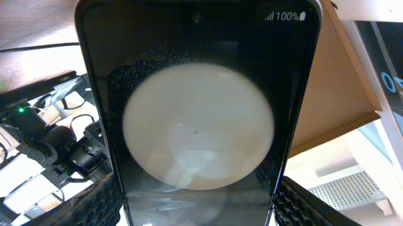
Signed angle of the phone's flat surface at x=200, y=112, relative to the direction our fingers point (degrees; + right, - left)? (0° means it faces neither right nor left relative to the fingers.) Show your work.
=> Normal (right, down, forward): [-0.02, 0.45, -0.89]
Fingers: [0.01, -0.44, 0.90]
Result: -1
